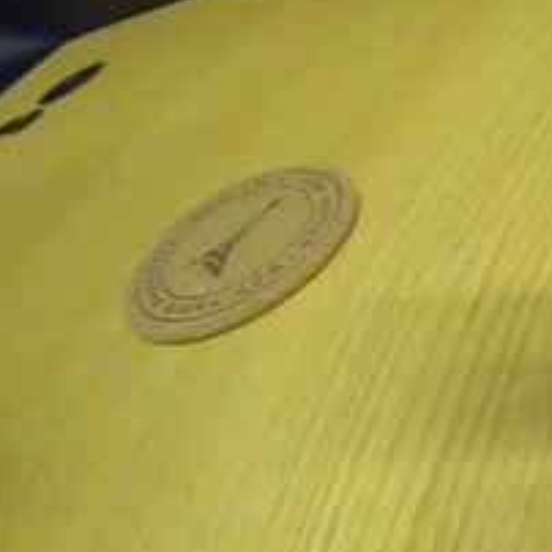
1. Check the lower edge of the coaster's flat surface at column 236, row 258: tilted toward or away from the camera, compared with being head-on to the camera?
Toward
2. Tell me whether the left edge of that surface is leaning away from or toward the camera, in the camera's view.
Away
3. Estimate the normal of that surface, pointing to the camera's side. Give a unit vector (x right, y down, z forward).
(-0.45, -0.71, -0.54)
